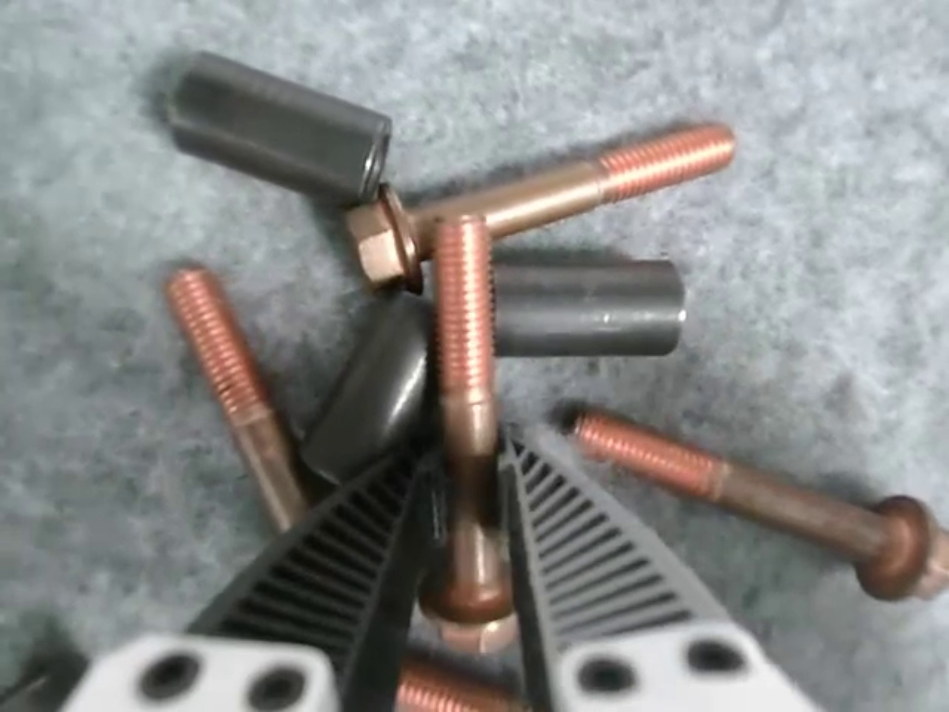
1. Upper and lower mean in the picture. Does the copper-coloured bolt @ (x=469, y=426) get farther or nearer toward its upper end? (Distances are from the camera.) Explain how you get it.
Ends: upper (x=462, y=217); lower (x=476, y=652)
Axis, lower to upper (right, down, forward): (-0.03, -0.97, -0.23)
Result: Nearer
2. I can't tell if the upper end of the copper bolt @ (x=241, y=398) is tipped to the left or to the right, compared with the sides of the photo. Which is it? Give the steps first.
Ends: upper (x=184, y=268); lower (x=295, y=524)
Result: To the left
